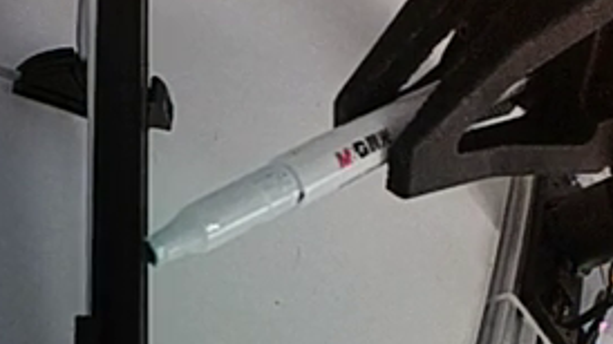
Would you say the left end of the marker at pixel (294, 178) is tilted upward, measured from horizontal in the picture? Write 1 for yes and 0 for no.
0
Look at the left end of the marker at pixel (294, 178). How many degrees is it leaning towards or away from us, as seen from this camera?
38° towards
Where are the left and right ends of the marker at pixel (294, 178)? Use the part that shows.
(150, 258) and (439, 101)
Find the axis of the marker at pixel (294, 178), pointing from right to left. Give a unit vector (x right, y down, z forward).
x=-0.70, y=0.39, z=-0.60
